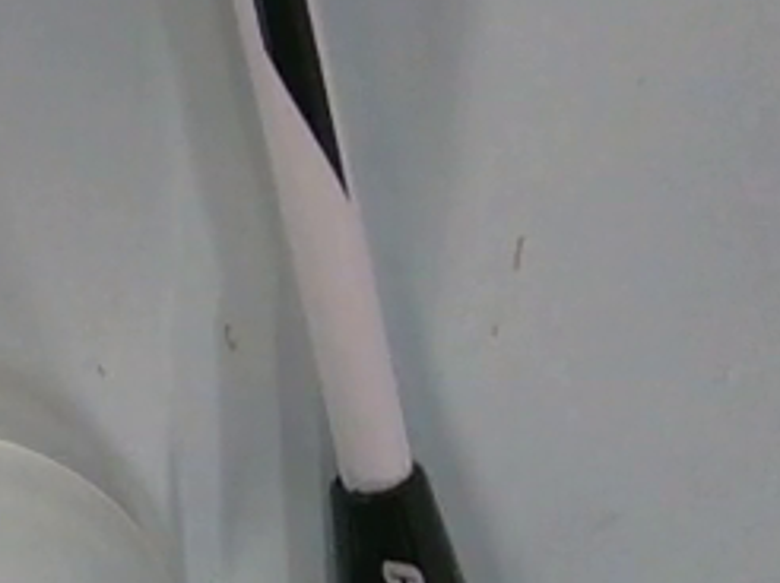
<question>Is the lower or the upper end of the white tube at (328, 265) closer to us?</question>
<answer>upper</answer>
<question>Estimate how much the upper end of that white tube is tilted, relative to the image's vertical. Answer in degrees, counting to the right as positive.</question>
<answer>-16</answer>
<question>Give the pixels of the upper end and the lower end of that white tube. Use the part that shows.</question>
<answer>(263, 39) and (390, 486)</answer>
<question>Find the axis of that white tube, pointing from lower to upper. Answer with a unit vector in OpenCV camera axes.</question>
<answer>[-0.25, -0.91, -0.32]</answer>
